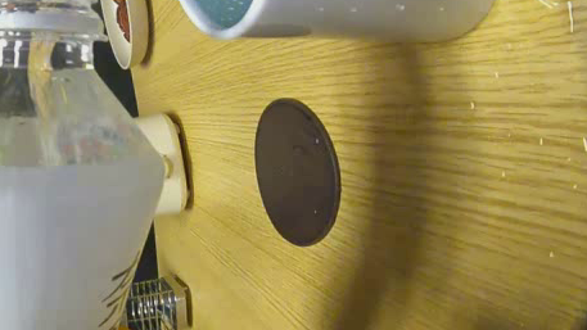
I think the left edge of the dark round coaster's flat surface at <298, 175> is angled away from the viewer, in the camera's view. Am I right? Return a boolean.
true

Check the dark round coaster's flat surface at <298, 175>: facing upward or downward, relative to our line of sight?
downward

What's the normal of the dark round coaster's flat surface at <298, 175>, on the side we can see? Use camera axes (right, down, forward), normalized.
[-0.85, 0.13, -0.51]

